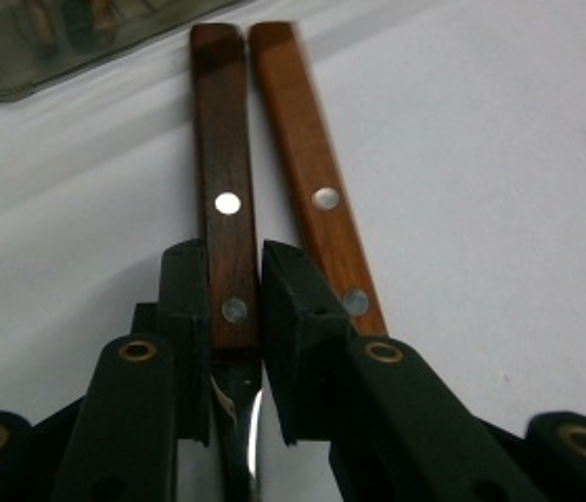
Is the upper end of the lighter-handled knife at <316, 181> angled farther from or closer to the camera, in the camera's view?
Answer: Farther from the camera
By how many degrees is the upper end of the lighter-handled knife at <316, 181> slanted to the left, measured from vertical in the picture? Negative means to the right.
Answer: 17
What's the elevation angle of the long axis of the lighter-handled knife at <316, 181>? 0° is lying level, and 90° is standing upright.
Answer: 1 deg
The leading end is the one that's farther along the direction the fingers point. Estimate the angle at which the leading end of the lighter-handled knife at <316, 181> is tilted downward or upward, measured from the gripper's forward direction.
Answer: Upward by 52 deg
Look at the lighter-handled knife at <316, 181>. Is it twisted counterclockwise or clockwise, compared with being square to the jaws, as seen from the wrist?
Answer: Counterclockwise
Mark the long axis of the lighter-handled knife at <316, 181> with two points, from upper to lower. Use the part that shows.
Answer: <265, 19> and <364, 336>
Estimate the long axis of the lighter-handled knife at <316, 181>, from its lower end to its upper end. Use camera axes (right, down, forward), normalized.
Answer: x=-0.25, y=-0.92, z=0.30
